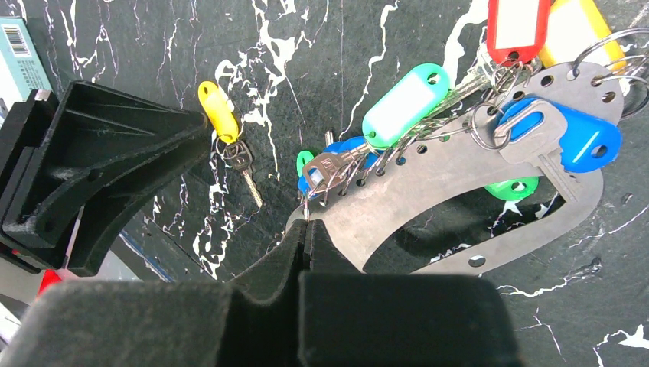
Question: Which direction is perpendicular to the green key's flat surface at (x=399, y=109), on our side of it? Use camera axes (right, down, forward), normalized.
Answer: x=-0.42, y=0.09, z=-0.90

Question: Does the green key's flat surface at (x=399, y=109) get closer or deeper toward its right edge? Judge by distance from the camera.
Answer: Closer.

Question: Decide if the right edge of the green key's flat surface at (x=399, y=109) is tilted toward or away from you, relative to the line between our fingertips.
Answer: Toward.

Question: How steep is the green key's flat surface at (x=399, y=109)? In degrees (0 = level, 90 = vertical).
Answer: 17 deg.

